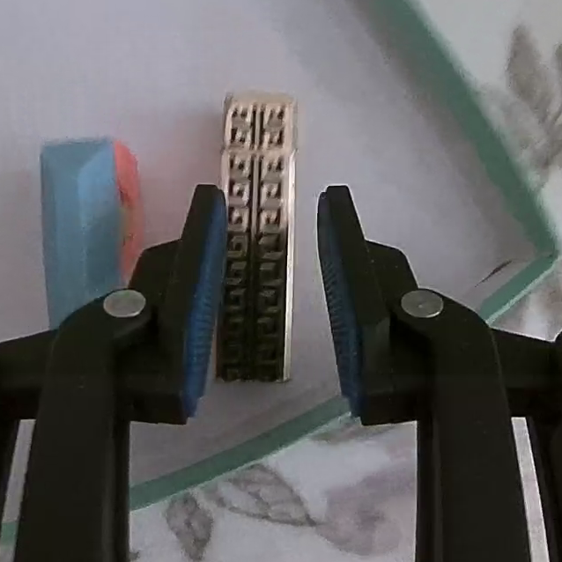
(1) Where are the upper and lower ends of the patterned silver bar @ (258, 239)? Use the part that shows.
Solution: (262, 93) and (255, 383)
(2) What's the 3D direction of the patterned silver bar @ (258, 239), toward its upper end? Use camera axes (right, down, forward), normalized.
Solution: x=0.02, y=-1.00, z=-0.05
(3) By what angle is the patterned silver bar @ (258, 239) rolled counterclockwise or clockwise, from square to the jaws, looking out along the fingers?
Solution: Clockwise by 2°
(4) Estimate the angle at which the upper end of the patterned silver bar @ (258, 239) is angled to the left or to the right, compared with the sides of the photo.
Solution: To the right by 2°
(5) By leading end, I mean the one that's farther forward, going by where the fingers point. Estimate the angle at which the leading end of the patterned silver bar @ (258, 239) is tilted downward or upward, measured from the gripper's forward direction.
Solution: Upward by 54°
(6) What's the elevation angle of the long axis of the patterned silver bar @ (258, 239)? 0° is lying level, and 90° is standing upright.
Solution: 2°
